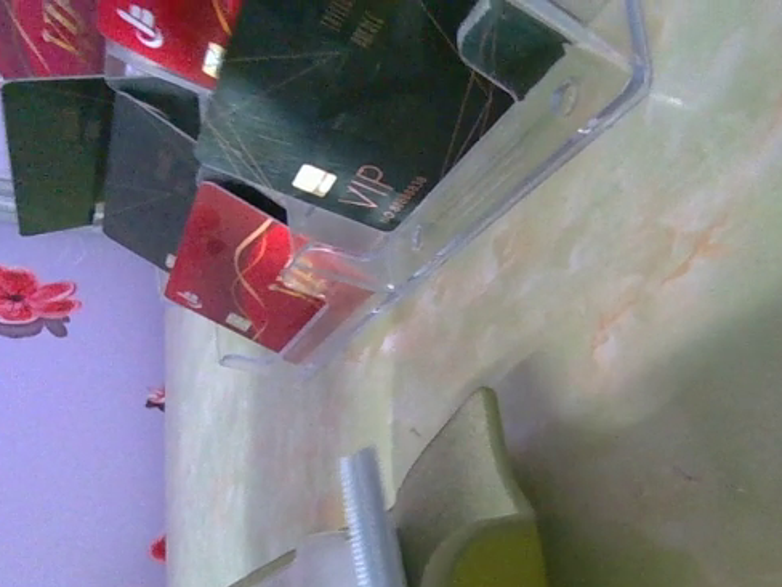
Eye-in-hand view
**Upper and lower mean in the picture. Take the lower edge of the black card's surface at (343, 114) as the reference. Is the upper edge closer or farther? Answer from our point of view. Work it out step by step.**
Normal (right, down, forward): x=-0.12, y=0.88, z=-0.46
Result: closer

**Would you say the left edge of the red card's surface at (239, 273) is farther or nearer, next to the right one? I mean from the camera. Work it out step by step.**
Normal (right, down, forward): x=-0.33, y=0.79, z=-0.52
Result: farther

